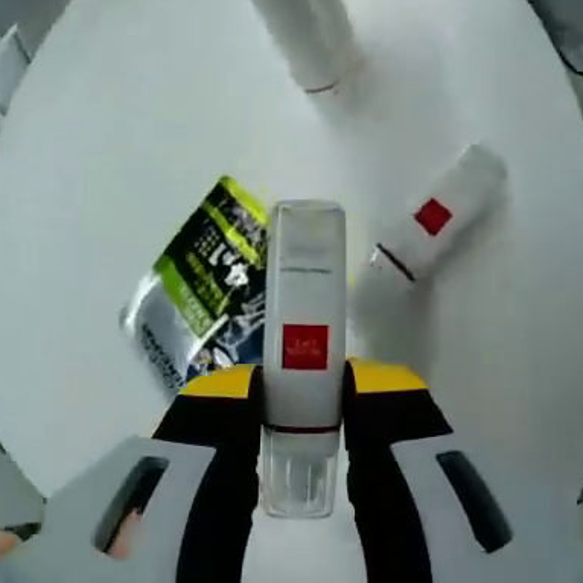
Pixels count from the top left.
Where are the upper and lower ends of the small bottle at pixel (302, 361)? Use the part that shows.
(307, 201) and (295, 516)

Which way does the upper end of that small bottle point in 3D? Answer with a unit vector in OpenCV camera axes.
[0.04, -1.00, 0.07]

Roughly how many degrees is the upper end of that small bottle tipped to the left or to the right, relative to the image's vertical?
2 degrees to the right.

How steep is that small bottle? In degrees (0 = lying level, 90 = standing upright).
2 degrees.

